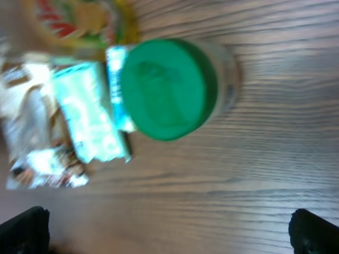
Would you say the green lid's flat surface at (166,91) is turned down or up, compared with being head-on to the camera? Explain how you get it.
Normal (right, down, forward): [-0.50, 0.28, -0.82]
Result: down
